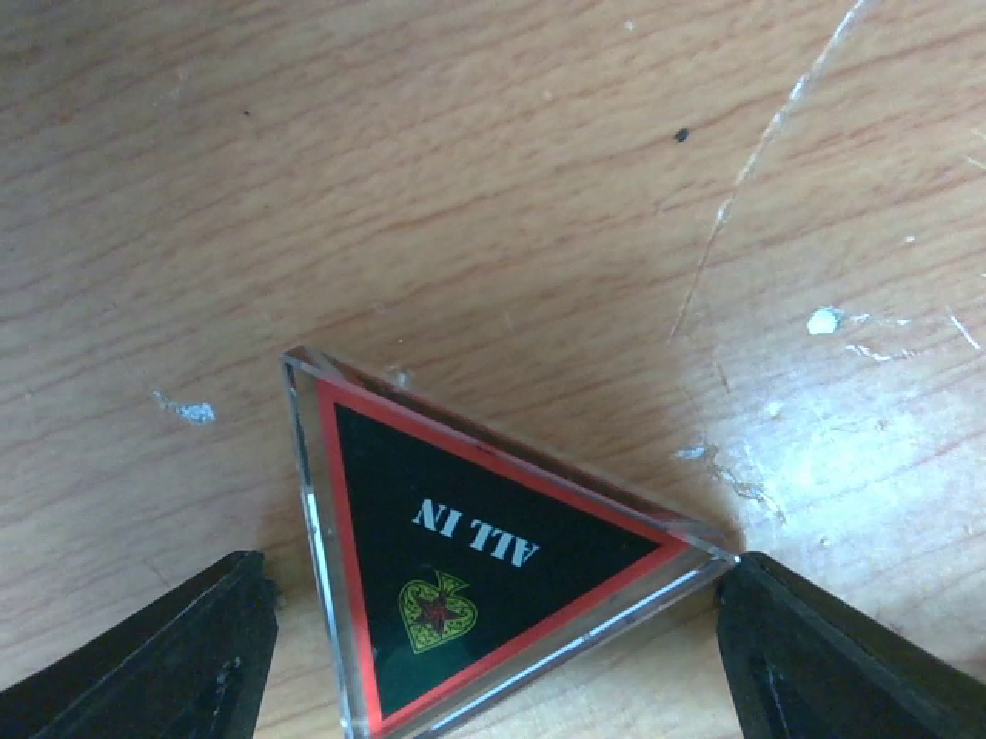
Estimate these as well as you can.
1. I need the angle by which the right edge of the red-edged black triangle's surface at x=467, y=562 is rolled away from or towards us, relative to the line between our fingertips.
1° towards us
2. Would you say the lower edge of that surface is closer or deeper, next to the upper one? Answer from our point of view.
deeper
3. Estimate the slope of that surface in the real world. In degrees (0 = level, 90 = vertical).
1°
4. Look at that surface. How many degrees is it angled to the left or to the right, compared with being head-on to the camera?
4° to the left
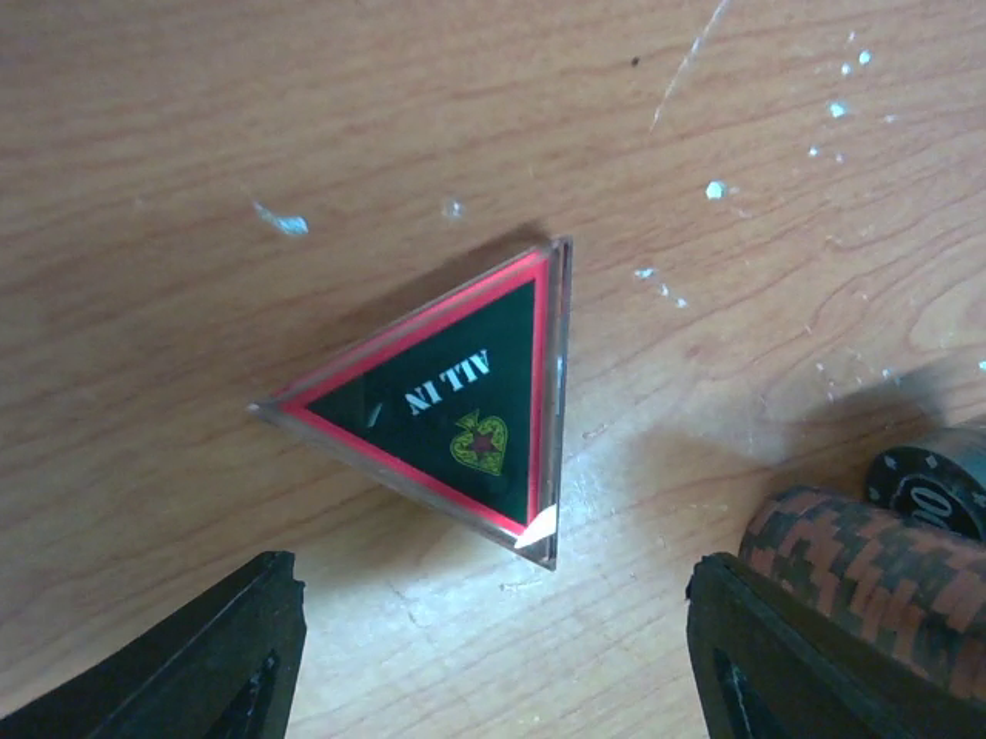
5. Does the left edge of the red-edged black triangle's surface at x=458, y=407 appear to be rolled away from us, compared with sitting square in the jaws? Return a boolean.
false
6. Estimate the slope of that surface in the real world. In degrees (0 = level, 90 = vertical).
3°
